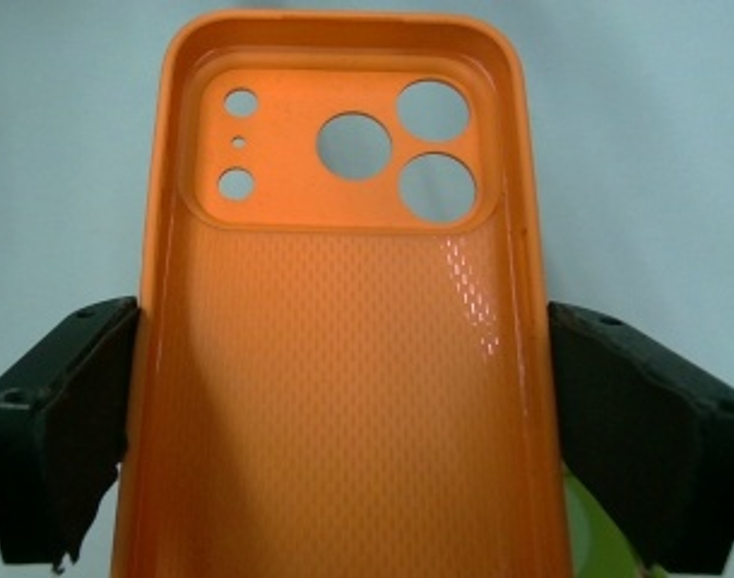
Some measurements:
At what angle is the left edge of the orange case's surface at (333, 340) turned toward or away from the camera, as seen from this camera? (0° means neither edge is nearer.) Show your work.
Normal (right, down, forward): (0.13, -0.21, -0.97)
Result: toward by 4°
